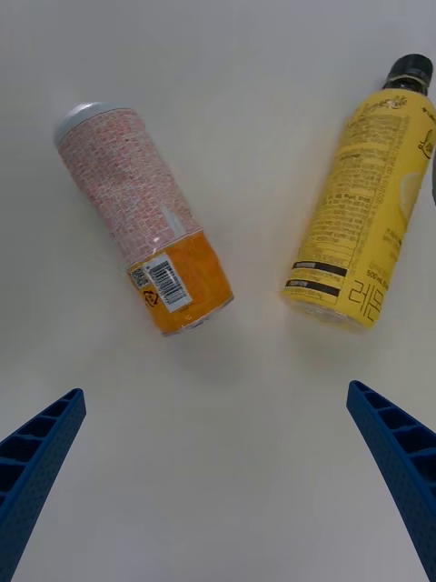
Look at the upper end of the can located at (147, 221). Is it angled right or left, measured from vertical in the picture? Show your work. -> Ends: upper (82, 103); lower (203, 321)
Result: left
